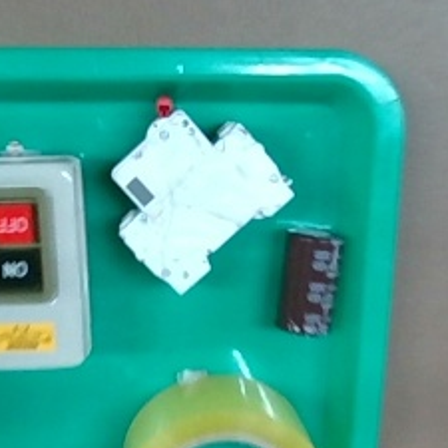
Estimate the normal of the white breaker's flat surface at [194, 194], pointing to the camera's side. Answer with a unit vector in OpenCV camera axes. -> (0.12, 0.15, -0.98)
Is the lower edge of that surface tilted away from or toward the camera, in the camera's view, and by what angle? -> away from the camera by 7°
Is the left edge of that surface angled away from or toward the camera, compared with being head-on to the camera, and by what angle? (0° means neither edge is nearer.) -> toward the camera by 5°
